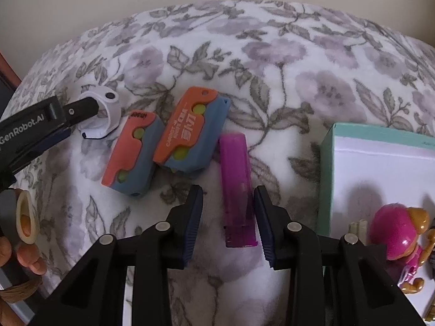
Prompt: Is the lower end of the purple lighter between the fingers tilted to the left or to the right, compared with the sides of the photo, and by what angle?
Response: Right by 5 degrees.

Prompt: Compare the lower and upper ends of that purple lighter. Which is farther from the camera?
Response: Upper.

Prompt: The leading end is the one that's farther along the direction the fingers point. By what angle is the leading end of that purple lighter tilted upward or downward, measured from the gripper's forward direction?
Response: Up by 48 degrees.

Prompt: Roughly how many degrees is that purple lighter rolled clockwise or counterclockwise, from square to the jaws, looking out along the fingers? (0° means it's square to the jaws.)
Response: CCW by 5 degrees.

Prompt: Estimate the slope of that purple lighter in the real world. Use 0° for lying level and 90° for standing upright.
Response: 0 degrees.

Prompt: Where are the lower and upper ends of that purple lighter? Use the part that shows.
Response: (x=241, y=247) and (x=231, y=132)

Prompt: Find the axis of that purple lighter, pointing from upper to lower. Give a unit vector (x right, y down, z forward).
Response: x=0.05, y=0.93, z=-0.35

